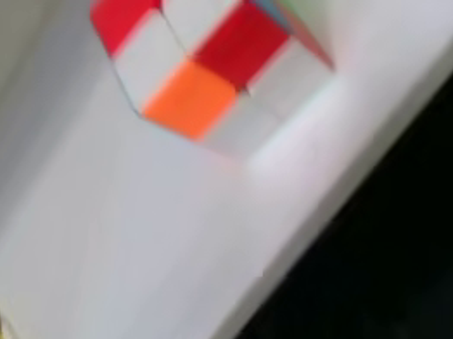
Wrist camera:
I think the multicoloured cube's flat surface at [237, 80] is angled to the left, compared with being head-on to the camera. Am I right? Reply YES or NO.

NO

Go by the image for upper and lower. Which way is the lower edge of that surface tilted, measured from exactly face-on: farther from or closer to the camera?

farther

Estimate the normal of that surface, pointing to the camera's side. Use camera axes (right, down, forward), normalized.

[0.36, 0.65, -0.66]

